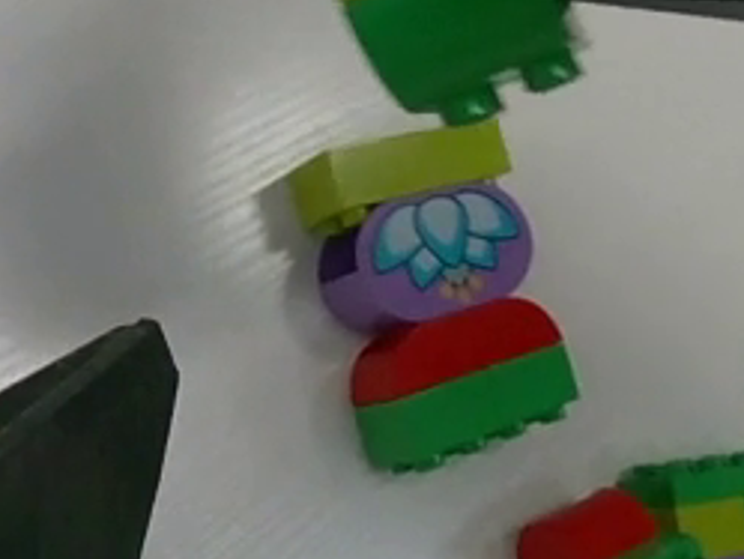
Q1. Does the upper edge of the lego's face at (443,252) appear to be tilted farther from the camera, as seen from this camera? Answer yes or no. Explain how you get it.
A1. Normal (right, down, forward): [0.42, -0.16, -0.89]
Result: yes

